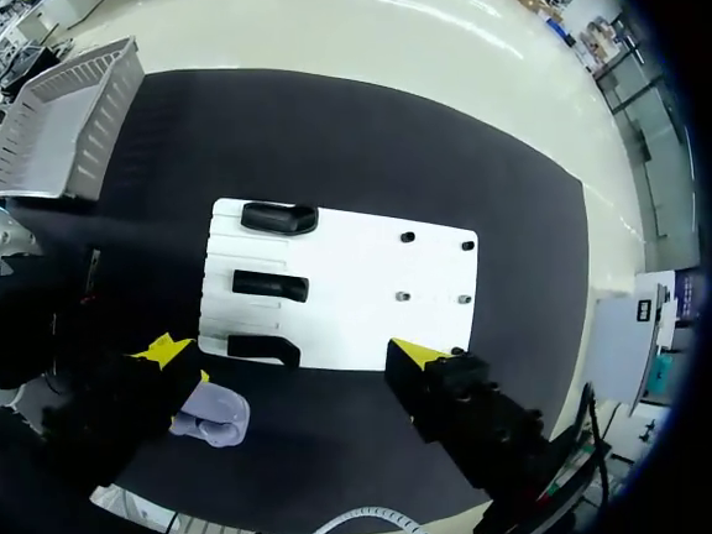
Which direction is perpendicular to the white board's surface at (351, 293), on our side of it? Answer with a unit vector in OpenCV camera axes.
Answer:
[0.23, -0.05, -0.97]
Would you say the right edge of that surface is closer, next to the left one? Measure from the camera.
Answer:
No.
